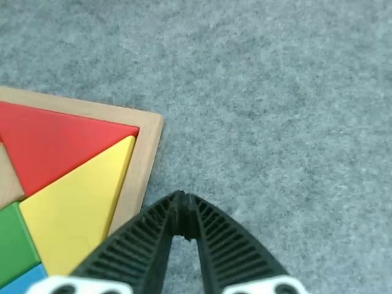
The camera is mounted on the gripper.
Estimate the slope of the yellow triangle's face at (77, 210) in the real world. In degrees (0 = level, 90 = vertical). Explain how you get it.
Normal (right, down, forward): (-0.09, -0.27, -0.96)
Up: (-0.11, -0.27, -0.96)
Result: 1 deg.

